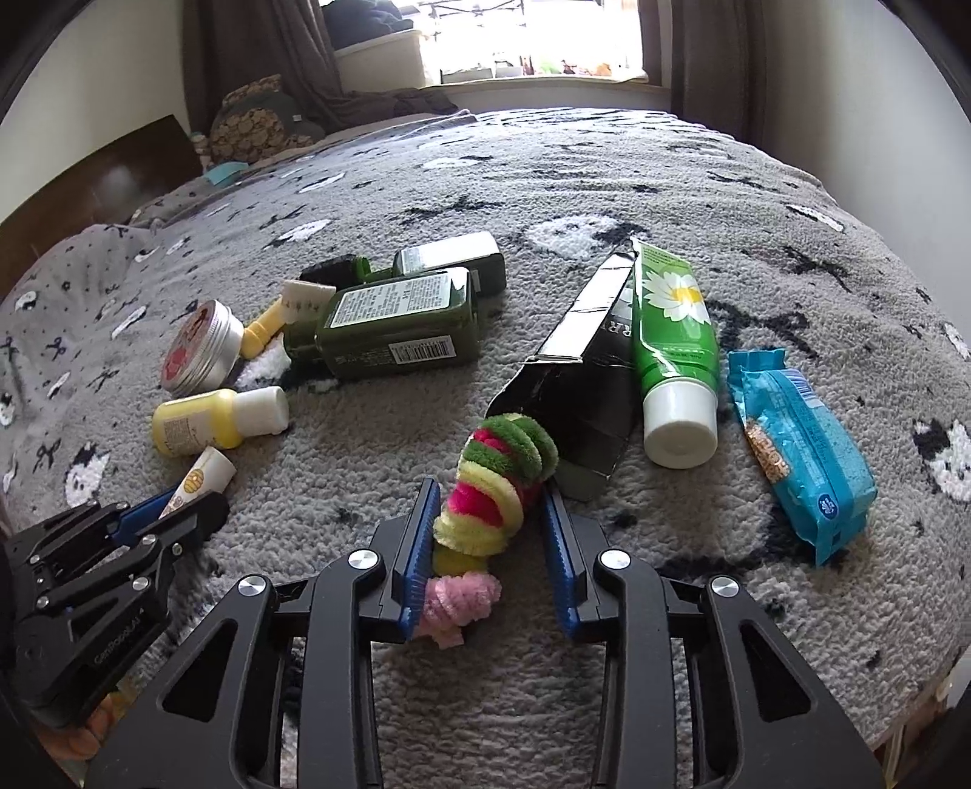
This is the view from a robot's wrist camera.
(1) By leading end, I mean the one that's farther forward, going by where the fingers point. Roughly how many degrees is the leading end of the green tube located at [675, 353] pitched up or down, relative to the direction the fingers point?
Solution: 31° up
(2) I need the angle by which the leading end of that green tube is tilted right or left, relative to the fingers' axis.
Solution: 22° right
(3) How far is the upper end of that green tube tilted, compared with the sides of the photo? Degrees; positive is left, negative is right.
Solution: 6
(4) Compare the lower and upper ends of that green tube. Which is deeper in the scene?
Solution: Upper
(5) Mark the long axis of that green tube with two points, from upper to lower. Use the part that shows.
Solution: [657, 240] and [682, 468]
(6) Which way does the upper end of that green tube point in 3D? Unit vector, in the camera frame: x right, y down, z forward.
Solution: (0.32, -0.67, 0.67)
